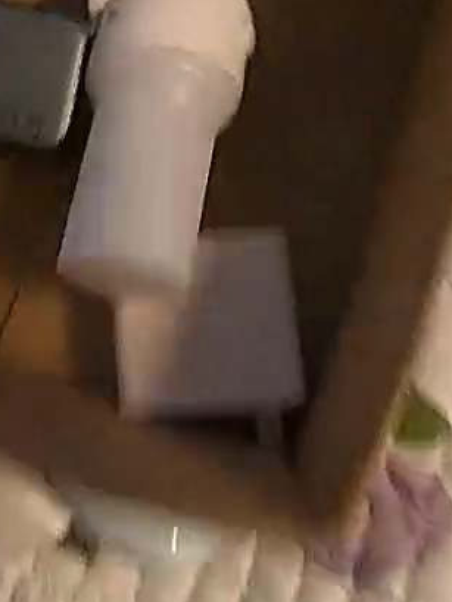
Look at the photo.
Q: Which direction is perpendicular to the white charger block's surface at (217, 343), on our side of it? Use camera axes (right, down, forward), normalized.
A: x=0.12, y=-0.04, z=-0.99
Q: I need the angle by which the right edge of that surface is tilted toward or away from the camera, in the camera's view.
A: 6 degrees away.
